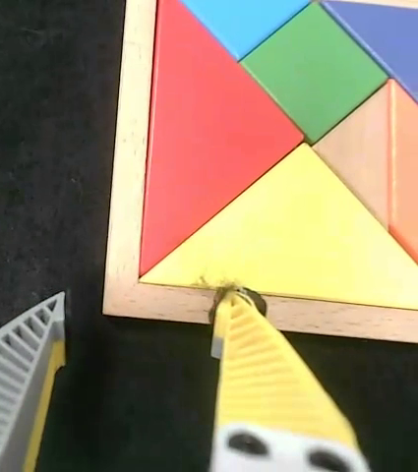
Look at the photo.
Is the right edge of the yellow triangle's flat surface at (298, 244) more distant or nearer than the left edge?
more distant
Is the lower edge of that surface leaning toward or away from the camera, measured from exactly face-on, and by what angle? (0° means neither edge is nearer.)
5° toward
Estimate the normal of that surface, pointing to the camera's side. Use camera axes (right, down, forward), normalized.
x=0.25, y=-0.10, z=-0.96
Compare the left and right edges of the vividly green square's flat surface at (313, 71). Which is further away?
right
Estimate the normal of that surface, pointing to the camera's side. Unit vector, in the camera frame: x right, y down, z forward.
x=0.22, y=-0.10, z=-0.97
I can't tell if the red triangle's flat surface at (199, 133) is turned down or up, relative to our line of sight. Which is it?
up
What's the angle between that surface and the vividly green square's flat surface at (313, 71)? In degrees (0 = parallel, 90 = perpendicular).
2°
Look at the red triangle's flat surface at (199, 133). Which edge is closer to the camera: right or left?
left
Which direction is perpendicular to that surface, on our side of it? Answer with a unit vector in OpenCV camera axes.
x=0.26, y=-0.11, z=-0.96
